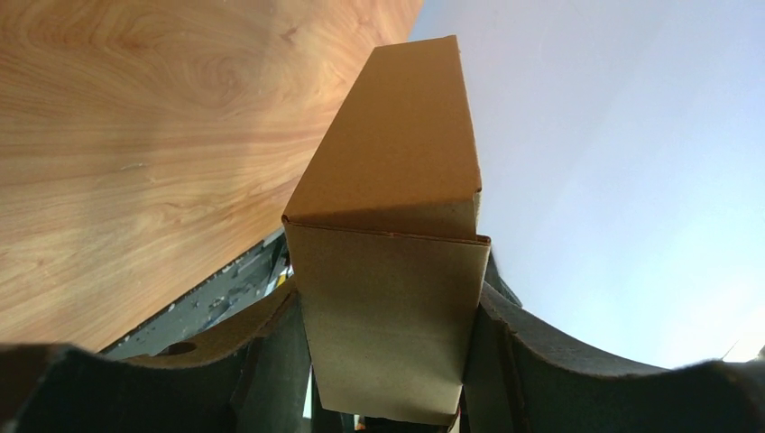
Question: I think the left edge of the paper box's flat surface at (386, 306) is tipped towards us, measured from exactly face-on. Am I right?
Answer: no

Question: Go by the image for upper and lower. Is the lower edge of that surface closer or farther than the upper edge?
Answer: farther

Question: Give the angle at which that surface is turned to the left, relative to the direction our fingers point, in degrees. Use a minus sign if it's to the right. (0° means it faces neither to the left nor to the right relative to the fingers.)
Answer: 5

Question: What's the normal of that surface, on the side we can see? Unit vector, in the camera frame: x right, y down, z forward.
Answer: x=-0.11, y=0.56, z=-0.82

